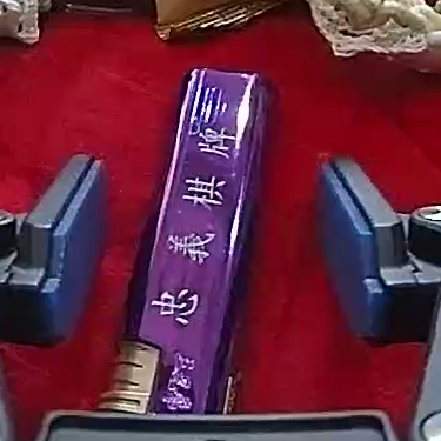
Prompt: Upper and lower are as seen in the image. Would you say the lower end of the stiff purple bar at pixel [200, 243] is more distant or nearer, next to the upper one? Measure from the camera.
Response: Nearer

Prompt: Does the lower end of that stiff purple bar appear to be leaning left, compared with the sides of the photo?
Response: Yes

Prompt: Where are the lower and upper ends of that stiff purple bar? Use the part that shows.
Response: [170, 416] and [229, 69]

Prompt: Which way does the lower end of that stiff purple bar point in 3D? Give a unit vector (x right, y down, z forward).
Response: x=-0.12, y=0.79, z=-0.60

